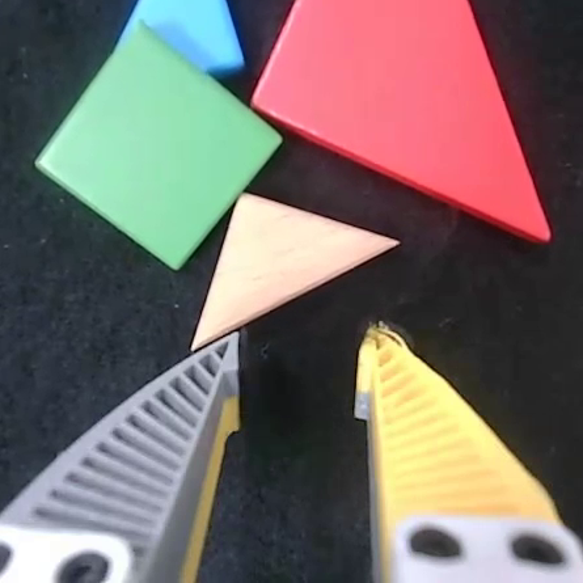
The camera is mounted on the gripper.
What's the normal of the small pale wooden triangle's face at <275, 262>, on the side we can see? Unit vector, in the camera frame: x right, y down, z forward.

(0.03, 0.09, -1.00)

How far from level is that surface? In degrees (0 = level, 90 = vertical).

0°

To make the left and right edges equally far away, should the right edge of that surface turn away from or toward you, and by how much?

0°

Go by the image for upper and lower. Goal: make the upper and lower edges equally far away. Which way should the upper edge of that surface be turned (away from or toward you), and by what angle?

turn it 2° away from me

